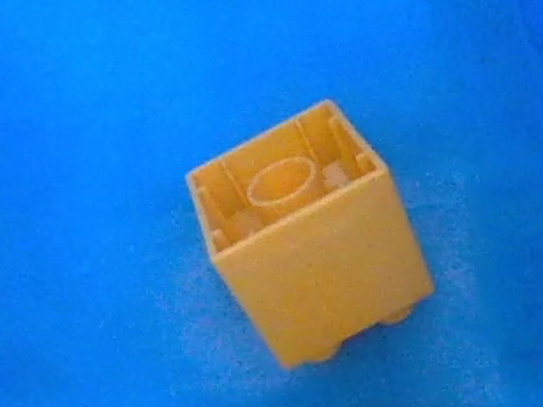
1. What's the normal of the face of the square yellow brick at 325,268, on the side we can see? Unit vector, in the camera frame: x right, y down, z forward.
[0.19, 0.43, -0.88]
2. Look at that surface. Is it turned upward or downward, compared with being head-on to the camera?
down
